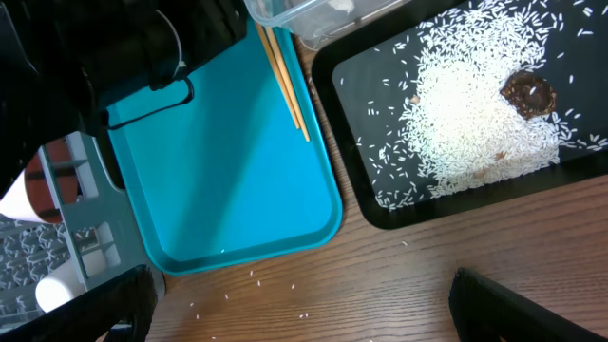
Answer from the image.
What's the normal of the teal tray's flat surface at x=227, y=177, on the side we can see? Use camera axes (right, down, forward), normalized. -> (-0.34, 0.13, -0.93)
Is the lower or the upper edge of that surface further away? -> lower
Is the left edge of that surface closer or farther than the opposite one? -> farther
